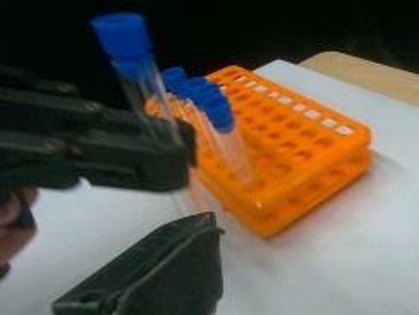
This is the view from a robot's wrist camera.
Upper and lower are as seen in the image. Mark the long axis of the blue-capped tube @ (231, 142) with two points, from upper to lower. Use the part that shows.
(213, 97) and (248, 184)
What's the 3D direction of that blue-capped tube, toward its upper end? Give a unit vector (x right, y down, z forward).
[-0.31, -0.71, -0.63]
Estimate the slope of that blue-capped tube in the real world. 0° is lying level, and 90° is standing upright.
81°.
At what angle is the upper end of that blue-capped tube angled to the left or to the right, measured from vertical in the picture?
Left by 22°.
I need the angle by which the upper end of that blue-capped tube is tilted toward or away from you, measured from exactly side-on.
Toward by 39°.
